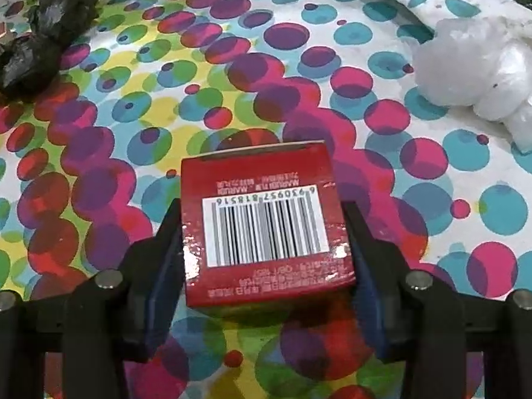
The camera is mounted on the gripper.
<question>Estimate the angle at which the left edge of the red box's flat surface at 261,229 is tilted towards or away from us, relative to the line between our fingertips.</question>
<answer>1° away from us</answer>
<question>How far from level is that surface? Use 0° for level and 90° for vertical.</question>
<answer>11°</answer>
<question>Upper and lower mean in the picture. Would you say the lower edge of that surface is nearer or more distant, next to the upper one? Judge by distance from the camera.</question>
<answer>Nearer</answer>
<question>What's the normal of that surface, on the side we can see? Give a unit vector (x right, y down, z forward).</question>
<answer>(-0.01, -0.36, -0.93)</answer>
